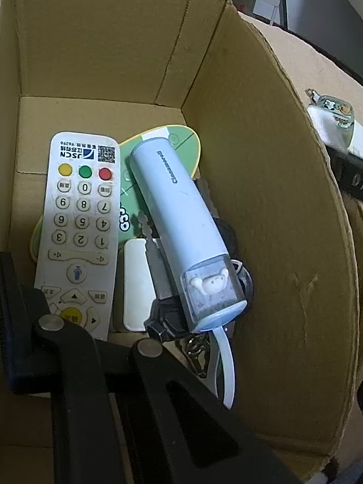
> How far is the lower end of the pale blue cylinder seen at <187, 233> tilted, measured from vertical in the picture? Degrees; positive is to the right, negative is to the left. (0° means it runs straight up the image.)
23
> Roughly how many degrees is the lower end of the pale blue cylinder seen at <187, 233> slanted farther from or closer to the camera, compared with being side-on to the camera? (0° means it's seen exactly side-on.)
13° closer to the camera.
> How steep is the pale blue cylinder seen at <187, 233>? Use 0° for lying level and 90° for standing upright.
1°.
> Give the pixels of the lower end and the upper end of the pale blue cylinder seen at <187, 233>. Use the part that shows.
<220, 327> and <142, 142>
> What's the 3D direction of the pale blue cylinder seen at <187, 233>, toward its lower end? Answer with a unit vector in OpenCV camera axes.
[0.41, 0.89, -0.20]
